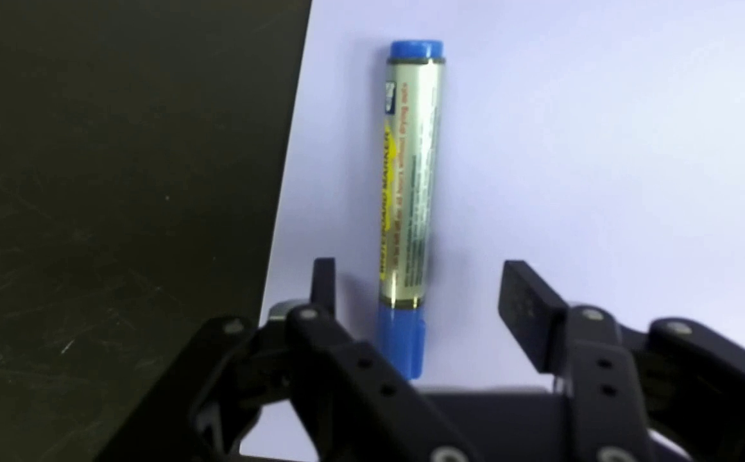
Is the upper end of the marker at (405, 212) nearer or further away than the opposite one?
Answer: Nearer
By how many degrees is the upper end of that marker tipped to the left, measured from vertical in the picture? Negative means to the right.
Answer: -3
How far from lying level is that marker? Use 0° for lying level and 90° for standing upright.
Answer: 2°
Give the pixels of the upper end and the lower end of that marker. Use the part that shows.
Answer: (415, 40) and (396, 377)
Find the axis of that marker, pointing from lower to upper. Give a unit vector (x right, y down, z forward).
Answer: [0.03, -0.95, -0.31]
